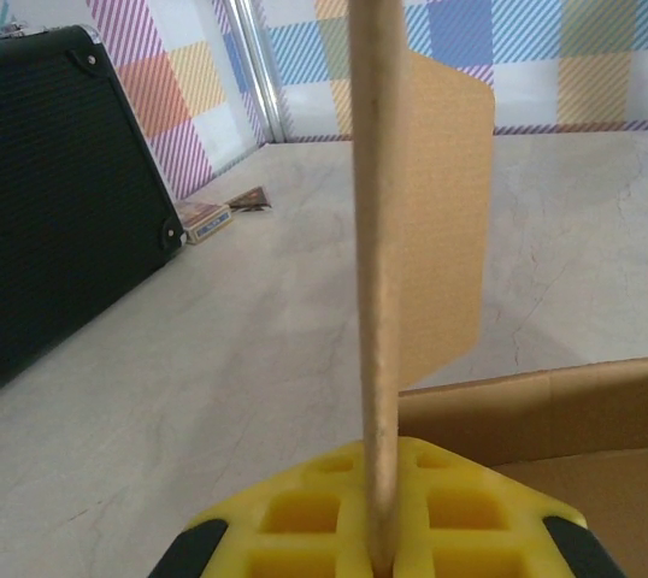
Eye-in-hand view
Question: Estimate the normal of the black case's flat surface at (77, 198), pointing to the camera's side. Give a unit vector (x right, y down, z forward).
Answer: [0.86, 0.14, -0.48]

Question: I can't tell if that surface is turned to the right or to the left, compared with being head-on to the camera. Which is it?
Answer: to the right

